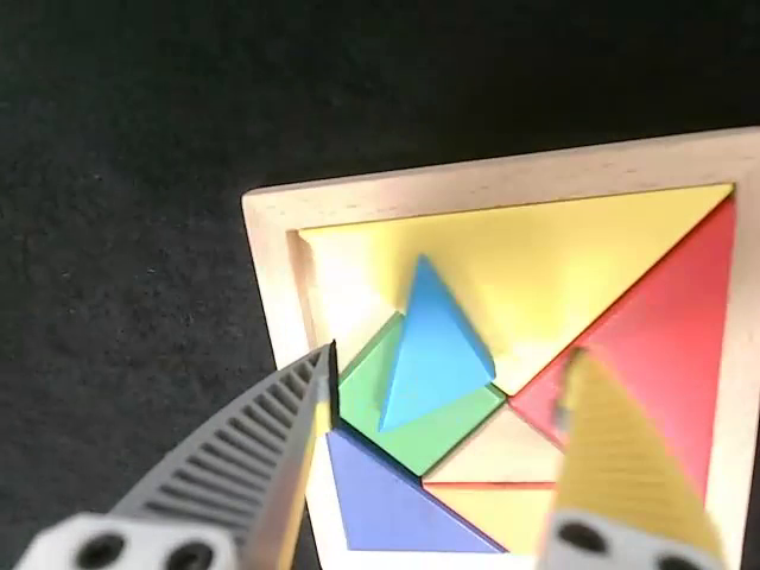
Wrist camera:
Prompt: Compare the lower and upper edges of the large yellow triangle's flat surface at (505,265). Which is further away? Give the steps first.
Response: Normal (right, down, forward): [-0.14, 0.35, -0.92]
Result: the lower edge

